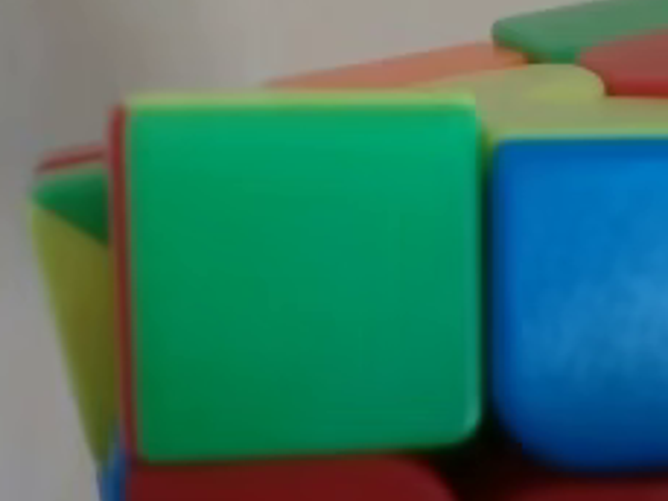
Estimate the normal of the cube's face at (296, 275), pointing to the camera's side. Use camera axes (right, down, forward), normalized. x=0.06, y=0.20, z=-0.98
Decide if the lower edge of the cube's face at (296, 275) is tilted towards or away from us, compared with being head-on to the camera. Away from us.
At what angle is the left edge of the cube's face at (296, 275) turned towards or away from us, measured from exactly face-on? 2 deg towards us.
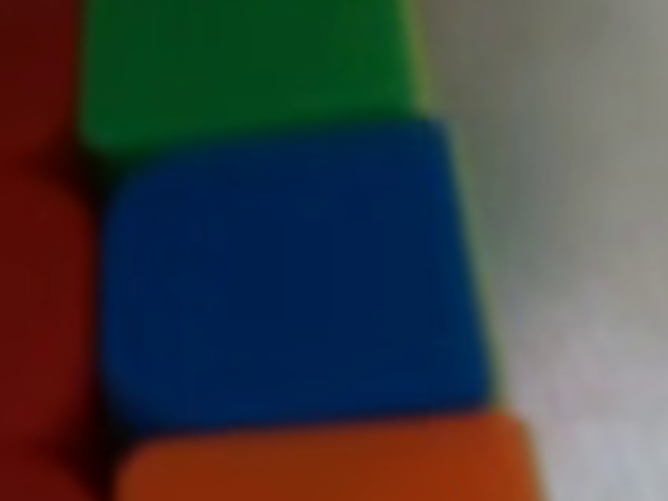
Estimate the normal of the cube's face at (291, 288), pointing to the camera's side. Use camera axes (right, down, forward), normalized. x=-0.05, y=-0.68, z=-0.73
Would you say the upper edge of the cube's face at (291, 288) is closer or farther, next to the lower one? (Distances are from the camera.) Farther.
